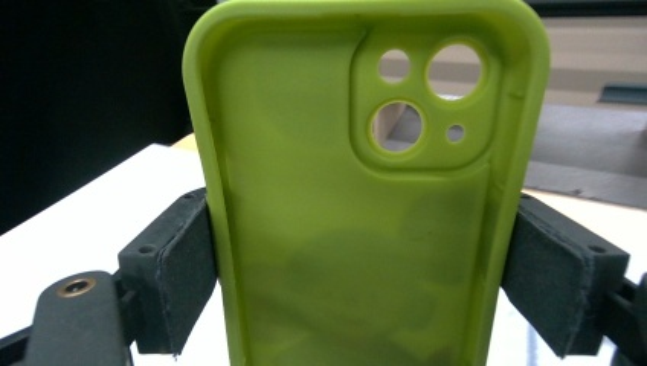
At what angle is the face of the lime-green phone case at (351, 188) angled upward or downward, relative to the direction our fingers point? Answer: Down by 2°.
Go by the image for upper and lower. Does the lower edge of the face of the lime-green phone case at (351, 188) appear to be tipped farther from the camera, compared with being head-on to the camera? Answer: Yes.
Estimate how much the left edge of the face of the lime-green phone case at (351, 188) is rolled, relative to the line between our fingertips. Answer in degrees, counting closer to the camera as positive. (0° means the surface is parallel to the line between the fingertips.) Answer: 0
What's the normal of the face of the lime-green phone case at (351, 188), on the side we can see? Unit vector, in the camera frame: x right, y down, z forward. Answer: (0.01, 0.35, -0.94)
